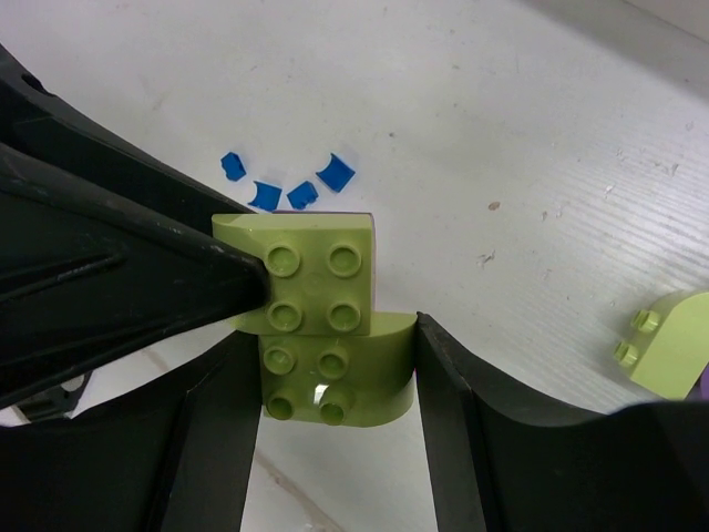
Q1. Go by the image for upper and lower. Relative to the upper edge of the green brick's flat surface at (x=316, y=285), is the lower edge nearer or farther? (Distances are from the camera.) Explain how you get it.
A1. Normal (right, down, forward): x=-0.09, y=0.18, z=-0.98
Result: Farther.

